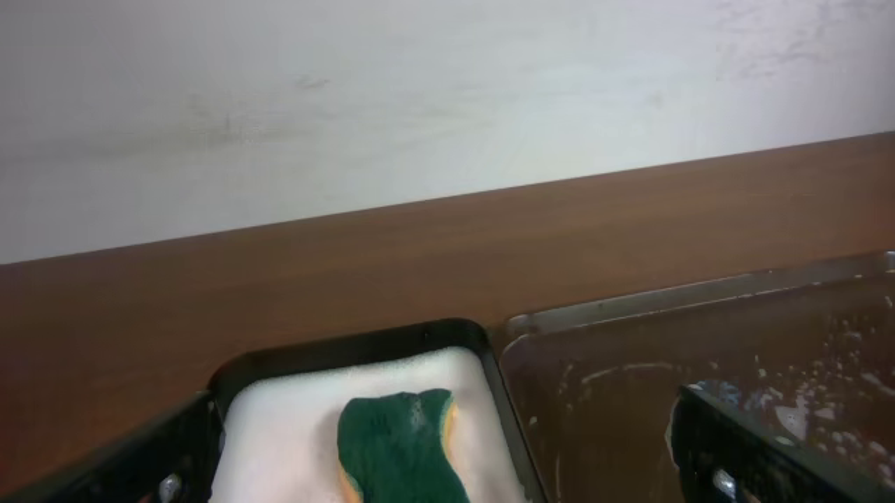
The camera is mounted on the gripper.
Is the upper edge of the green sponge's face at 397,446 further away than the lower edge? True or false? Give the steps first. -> Normal (right, down, forward): x=-0.04, y=-0.85, z=-0.52
Result: True
